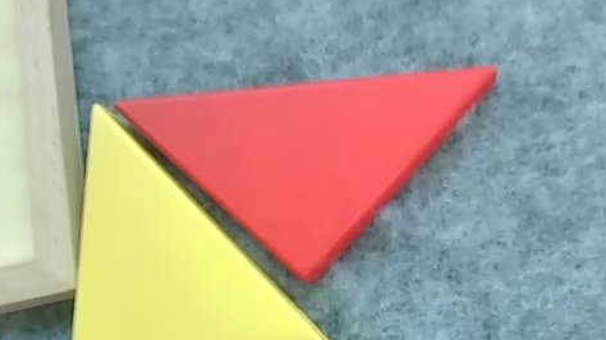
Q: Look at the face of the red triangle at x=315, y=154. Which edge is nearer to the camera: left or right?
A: right
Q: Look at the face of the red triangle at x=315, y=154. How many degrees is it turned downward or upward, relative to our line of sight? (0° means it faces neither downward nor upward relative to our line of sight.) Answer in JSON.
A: {"direction": "up", "degrees": 21}
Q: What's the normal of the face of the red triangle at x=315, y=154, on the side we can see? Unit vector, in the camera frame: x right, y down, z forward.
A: x=-0.26, y=-0.33, z=-0.91
